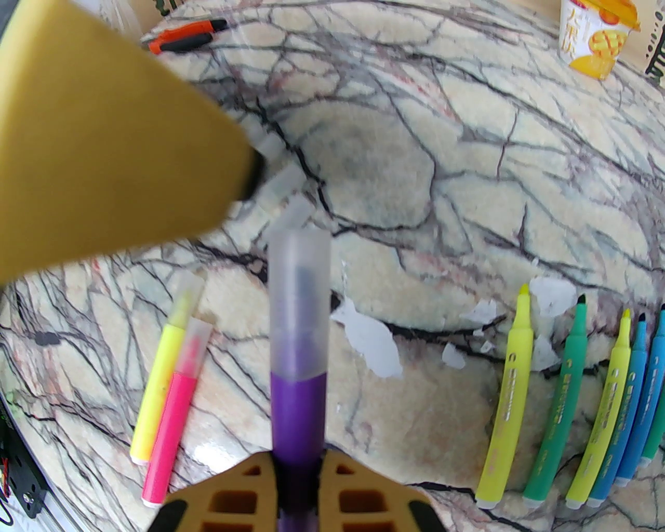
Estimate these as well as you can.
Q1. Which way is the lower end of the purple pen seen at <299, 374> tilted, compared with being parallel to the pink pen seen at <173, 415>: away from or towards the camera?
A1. away

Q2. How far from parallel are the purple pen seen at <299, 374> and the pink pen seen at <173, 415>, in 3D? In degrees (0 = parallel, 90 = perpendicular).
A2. 23 deg

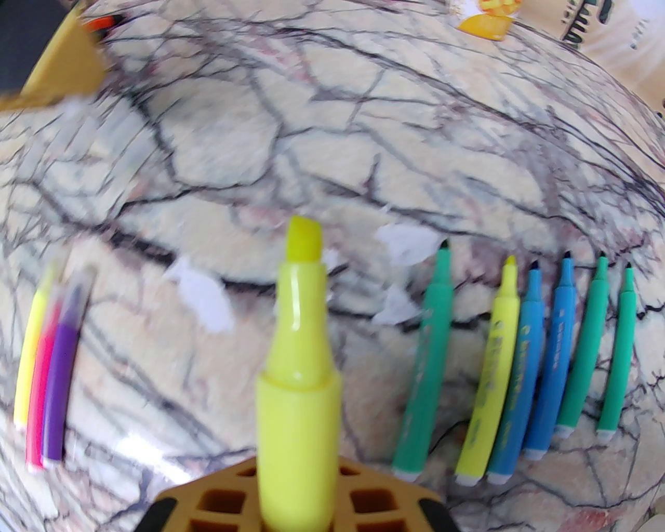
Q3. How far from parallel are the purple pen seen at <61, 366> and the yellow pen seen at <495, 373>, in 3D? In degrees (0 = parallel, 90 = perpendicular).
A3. 8 deg

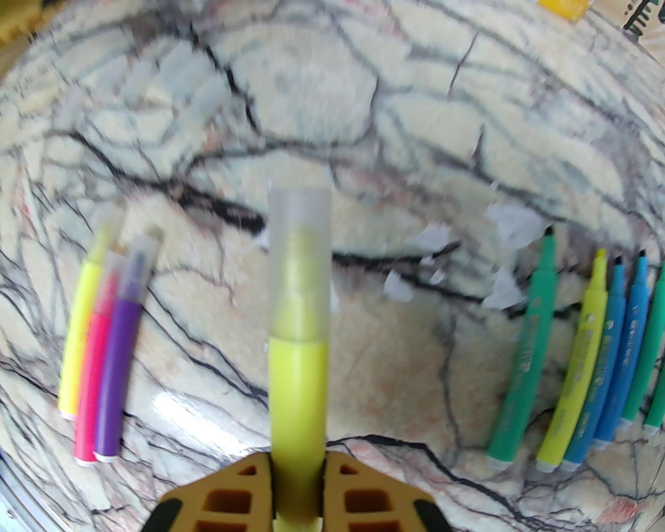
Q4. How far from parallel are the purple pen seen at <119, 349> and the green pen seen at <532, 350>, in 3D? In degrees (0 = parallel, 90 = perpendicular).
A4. 3 deg

